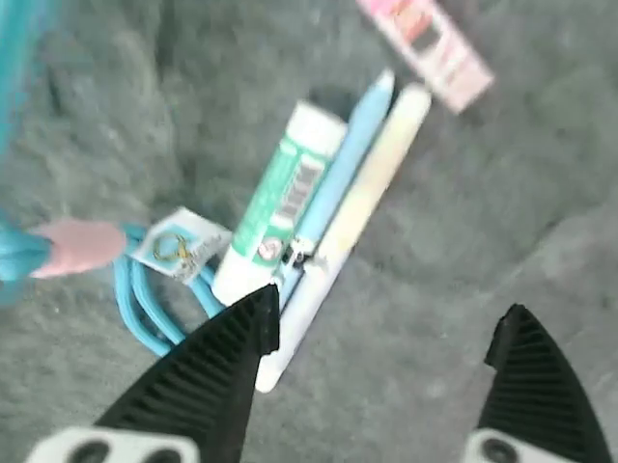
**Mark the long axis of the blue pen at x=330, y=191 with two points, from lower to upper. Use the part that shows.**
x=272, y=304 and x=392, y=71

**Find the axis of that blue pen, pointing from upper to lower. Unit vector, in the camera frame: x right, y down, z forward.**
x=-0.44, y=0.86, z=0.27

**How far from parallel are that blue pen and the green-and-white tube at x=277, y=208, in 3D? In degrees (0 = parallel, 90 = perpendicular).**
3 degrees

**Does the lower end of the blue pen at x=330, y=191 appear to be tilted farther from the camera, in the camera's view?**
yes

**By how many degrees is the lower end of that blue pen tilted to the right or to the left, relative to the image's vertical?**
27 degrees left

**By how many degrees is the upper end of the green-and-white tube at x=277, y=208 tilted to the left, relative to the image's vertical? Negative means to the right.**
-27

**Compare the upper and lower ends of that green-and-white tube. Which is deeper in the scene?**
lower

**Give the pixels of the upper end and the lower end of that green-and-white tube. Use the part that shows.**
x=326, y=110 and x=228, y=306

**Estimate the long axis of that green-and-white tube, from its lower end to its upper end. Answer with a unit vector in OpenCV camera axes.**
x=0.45, y=-0.87, z=-0.22

